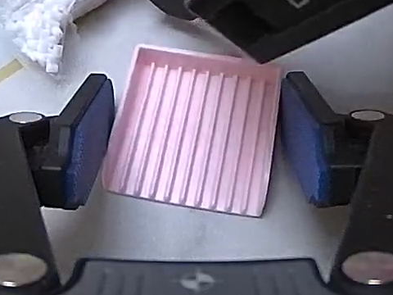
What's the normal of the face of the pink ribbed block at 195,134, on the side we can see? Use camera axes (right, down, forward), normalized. (-0.04, -0.27, -0.96)
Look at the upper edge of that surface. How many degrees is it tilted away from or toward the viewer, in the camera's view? 17° away from the viewer
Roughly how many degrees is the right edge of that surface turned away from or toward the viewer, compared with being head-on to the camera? 3° toward the viewer
